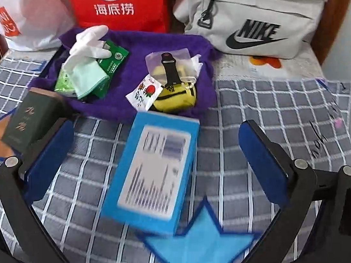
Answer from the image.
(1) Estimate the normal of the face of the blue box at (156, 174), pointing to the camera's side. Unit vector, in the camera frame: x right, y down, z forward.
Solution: (0.00, -0.41, -0.91)
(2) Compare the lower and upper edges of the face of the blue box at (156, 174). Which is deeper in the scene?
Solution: upper
